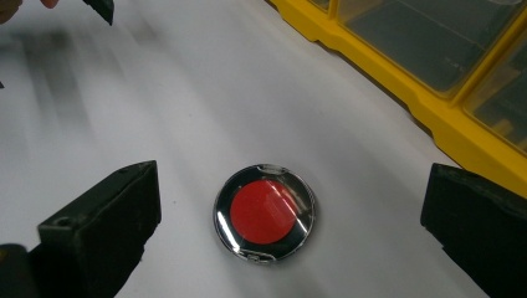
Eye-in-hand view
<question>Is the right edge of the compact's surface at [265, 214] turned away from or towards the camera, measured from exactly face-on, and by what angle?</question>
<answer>3° towards the camera</answer>
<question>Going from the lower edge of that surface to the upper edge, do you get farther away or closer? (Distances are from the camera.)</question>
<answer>farther away</answer>
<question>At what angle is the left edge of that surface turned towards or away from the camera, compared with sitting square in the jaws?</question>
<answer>3° away from the camera</answer>
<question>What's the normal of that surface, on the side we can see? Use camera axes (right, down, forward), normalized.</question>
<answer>(-0.05, -0.47, -0.88)</answer>
